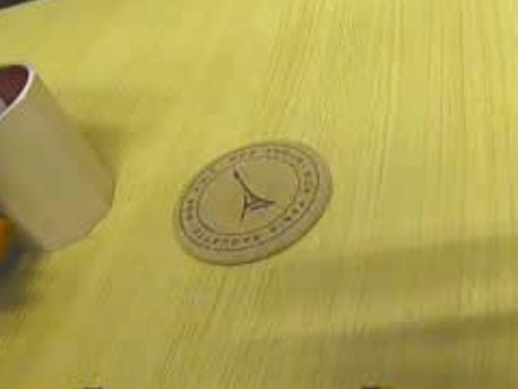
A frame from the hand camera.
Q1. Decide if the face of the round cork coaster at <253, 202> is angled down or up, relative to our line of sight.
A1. up

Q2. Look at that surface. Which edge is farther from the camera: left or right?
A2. the left edge

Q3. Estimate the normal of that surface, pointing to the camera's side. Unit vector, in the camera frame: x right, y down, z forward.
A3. [-0.39, -0.64, -0.67]

